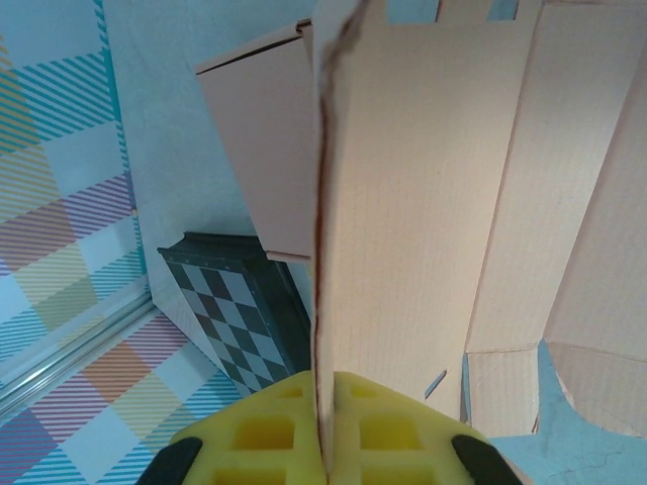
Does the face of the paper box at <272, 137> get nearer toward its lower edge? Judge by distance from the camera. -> no
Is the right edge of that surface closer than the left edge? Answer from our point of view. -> yes
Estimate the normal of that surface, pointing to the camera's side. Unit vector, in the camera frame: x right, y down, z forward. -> [-0.59, 0.50, -0.63]
